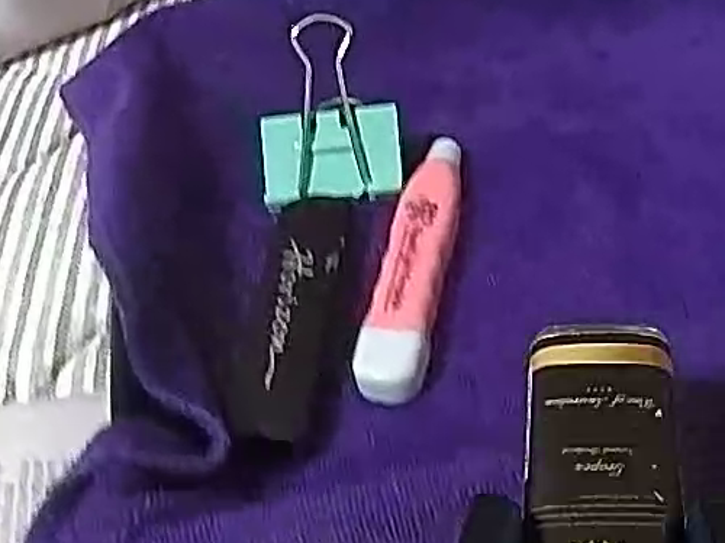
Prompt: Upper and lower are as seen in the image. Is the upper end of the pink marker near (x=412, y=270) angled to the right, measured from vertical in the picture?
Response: yes

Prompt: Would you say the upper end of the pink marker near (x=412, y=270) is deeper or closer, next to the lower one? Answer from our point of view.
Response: deeper

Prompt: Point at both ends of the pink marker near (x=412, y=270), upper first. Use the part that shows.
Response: (x=447, y=137) and (x=379, y=404)

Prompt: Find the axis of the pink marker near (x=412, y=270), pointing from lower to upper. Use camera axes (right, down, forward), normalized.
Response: (0.22, -0.72, 0.65)

